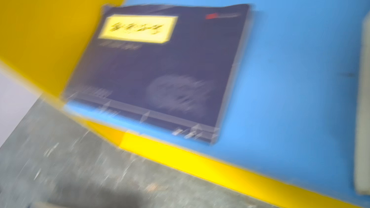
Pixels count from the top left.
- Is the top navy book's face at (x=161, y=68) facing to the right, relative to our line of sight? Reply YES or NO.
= NO
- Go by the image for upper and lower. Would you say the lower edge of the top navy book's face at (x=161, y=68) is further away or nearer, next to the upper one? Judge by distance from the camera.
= Nearer
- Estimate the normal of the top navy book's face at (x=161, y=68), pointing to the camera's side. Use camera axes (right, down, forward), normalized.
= [-0.18, -0.47, -0.86]
